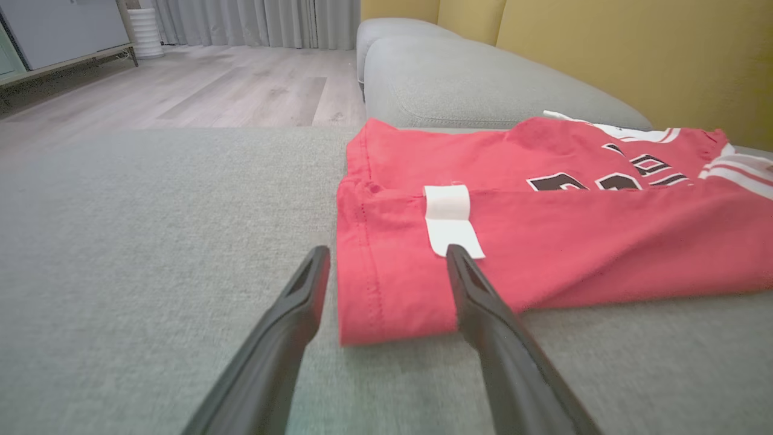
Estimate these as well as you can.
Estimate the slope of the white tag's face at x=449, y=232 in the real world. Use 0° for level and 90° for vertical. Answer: 3°
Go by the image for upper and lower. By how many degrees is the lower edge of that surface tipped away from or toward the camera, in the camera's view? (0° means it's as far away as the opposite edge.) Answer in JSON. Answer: {"direction": "toward", "degrees": 51}
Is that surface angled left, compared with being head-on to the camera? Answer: No
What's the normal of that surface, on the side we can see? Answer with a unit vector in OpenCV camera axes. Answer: [0.08, -0.80, -0.60]
